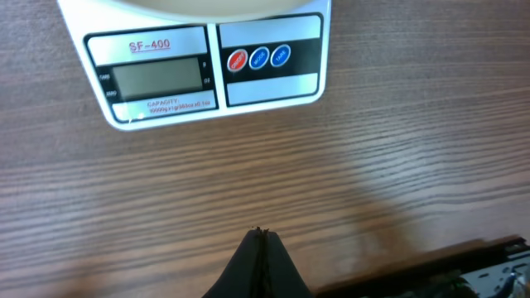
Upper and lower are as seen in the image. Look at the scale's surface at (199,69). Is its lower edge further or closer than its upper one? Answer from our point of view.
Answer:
further
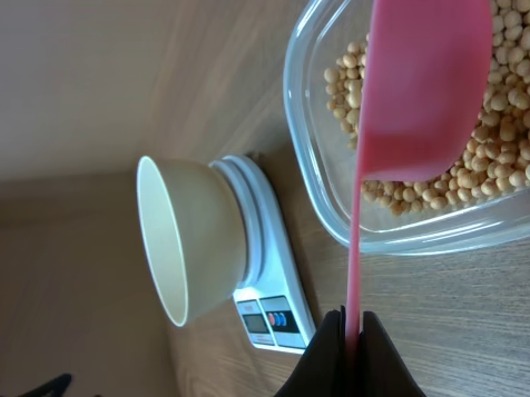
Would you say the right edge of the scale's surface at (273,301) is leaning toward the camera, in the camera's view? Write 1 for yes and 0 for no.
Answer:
1
